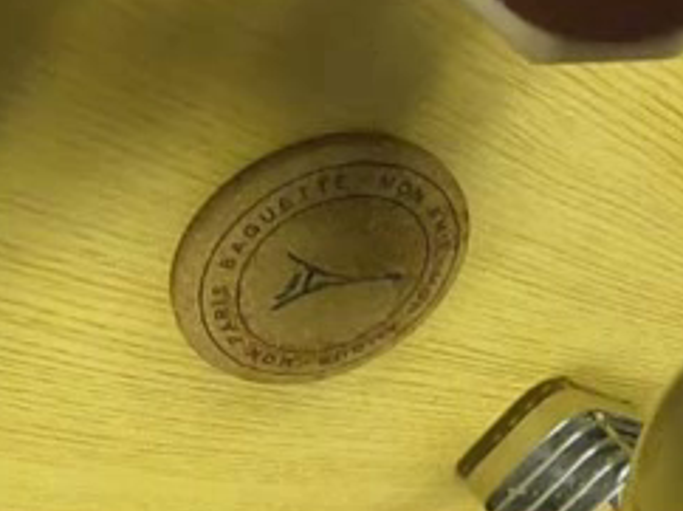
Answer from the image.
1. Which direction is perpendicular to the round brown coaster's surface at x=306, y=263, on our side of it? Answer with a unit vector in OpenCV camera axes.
[0.42, 0.58, -0.70]
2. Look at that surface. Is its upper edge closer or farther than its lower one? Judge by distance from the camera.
Closer.
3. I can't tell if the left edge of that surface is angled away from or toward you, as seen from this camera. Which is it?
Toward me.
